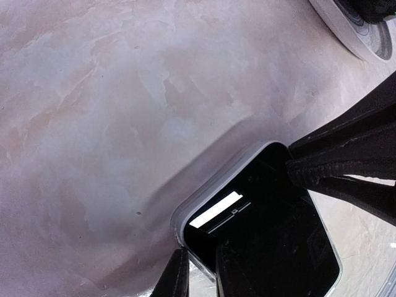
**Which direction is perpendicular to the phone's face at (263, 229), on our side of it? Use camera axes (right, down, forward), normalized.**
[0.30, -0.03, -0.95]

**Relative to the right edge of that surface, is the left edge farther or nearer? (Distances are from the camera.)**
nearer

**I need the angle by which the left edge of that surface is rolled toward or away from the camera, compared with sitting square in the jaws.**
18° toward the camera

